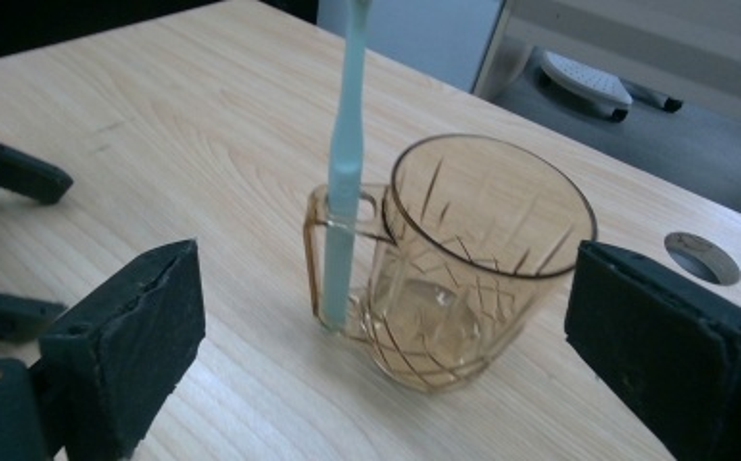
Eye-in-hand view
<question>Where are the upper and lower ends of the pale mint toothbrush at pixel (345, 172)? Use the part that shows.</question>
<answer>(358, 0) and (333, 328)</answer>
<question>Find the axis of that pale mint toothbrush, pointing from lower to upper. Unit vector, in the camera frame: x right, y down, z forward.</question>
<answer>[0.10, -0.80, -0.59]</answer>
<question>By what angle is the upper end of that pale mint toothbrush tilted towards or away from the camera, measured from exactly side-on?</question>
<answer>33° towards the camera</answer>
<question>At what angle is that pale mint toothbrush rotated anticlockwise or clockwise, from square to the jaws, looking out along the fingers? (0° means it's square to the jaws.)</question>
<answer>4° clockwise</answer>
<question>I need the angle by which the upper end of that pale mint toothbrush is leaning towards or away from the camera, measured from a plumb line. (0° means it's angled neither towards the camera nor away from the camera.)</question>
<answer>9° away from the camera</answer>
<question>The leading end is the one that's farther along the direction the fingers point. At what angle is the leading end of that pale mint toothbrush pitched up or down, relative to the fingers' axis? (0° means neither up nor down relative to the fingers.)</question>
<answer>71° down</answer>
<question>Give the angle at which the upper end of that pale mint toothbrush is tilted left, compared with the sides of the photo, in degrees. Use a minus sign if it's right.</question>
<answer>-4</answer>
